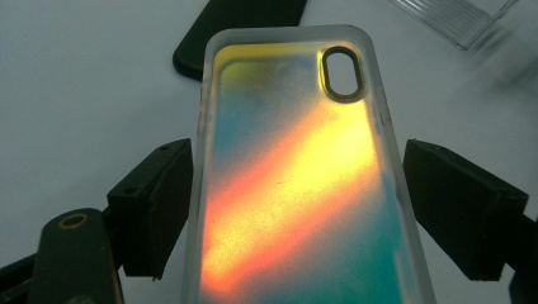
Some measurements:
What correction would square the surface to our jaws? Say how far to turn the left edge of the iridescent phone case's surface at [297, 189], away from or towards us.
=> Turn it towards us by 2 deg
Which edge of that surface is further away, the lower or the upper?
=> The upper edge
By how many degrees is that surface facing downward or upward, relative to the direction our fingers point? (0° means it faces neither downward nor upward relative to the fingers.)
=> Upward by 39 deg
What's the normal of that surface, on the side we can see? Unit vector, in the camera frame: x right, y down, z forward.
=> [-0.03, -0.37, -0.93]
